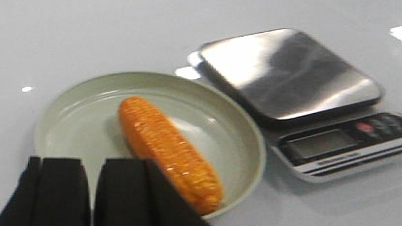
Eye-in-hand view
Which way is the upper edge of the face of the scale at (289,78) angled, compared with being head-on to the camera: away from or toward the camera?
away
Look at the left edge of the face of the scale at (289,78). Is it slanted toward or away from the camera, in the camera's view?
toward
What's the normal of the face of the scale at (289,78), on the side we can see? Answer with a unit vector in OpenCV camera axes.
(0.14, -0.78, -0.62)
